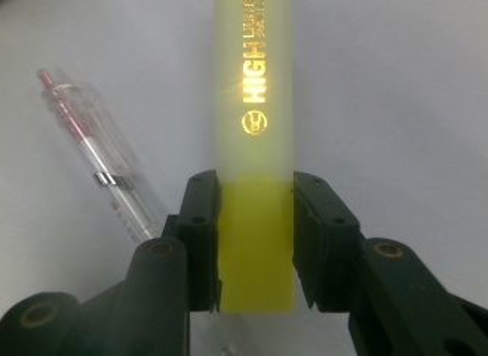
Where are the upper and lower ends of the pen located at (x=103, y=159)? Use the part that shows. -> (x=48, y=67) and (x=152, y=239)
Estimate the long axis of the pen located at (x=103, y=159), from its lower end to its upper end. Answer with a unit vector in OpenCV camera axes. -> (-0.56, -0.82, 0.12)
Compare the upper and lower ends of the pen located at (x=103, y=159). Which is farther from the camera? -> The upper end
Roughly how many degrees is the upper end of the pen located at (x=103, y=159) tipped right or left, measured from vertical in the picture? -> 31° left
